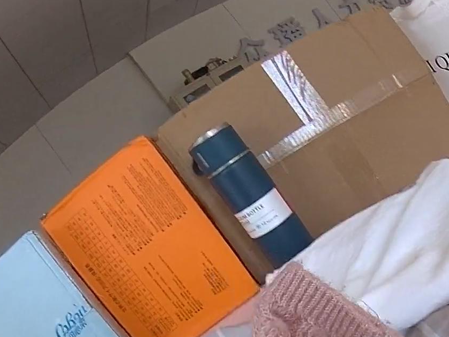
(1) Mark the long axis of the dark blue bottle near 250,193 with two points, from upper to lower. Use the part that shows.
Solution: 204,133 and 295,255
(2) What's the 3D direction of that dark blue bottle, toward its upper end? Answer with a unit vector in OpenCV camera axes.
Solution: x=-0.60, y=-0.80, z=0.01
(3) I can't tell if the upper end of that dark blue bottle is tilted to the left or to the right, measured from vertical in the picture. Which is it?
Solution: Left.
